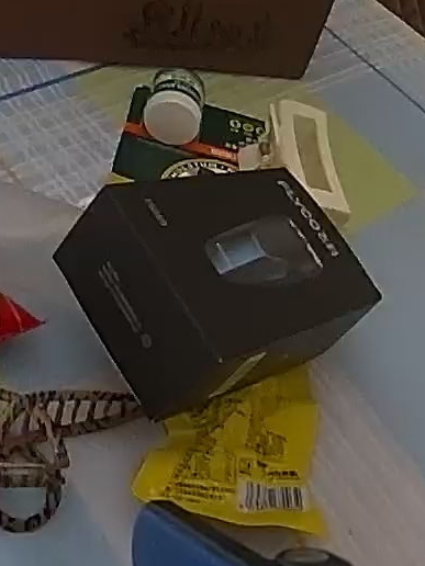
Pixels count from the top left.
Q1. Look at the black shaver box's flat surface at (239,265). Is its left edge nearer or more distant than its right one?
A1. Nearer

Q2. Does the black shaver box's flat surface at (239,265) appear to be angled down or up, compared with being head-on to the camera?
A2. Up

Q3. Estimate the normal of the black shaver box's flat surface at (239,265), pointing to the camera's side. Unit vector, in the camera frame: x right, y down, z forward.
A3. [0.57, -0.57, -0.59]

